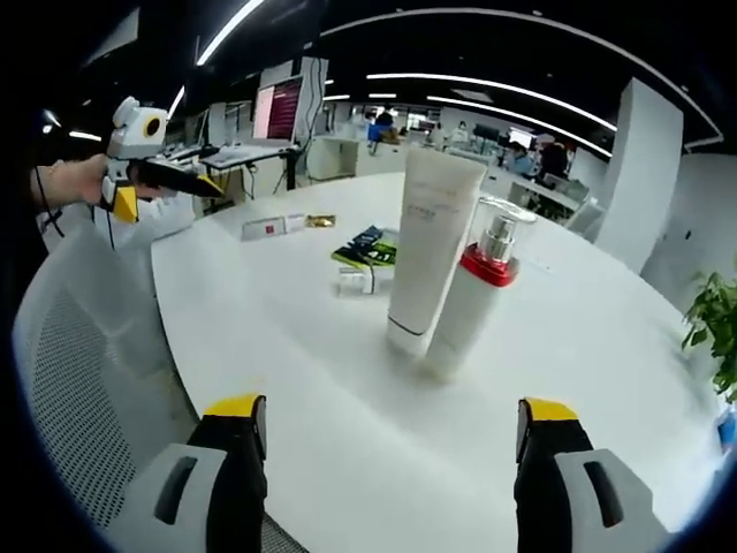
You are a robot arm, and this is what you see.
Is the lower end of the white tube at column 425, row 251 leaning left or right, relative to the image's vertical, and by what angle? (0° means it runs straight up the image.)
14° left
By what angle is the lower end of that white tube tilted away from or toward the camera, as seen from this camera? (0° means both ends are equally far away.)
30° away
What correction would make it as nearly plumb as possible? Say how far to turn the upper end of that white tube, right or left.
turn it 1° left
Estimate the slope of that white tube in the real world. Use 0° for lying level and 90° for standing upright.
88°
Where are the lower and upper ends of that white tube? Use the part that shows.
column 398, row 349 and column 447, row 154
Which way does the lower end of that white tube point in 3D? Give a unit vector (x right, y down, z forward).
(-0.10, 0.83, 0.55)
